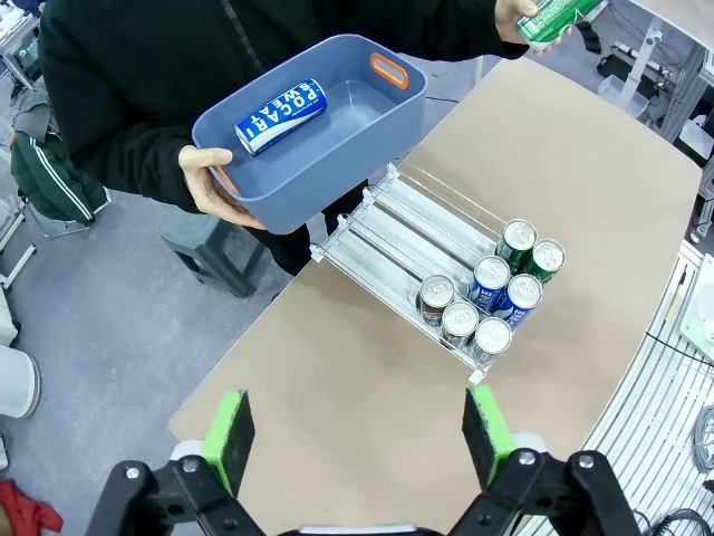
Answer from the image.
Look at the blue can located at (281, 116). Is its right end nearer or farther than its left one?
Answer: Farther.
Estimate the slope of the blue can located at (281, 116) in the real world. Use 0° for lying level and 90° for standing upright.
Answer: 2°.
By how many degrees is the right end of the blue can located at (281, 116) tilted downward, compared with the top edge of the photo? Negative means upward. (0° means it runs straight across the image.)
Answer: -32
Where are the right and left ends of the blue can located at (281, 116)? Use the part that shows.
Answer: (322, 90) and (241, 142)
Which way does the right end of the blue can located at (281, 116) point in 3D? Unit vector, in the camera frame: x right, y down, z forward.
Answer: [0.79, -0.60, 0.16]
